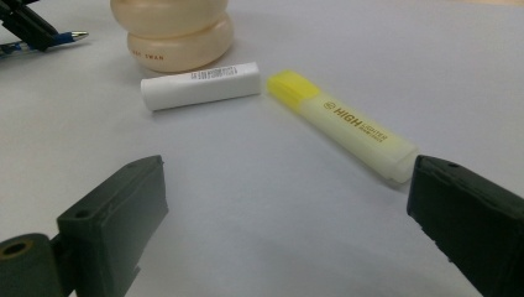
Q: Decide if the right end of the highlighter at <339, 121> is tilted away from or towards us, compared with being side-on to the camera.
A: towards
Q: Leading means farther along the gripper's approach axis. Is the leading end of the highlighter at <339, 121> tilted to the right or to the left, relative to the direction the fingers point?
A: left
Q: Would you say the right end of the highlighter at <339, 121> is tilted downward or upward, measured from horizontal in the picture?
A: down
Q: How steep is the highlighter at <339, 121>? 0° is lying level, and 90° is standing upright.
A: 0°
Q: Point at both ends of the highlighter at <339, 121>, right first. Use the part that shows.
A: <413, 174> and <272, 73>
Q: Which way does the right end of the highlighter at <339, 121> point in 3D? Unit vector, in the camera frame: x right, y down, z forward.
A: x=0.55, y=0.58, z=-0.61
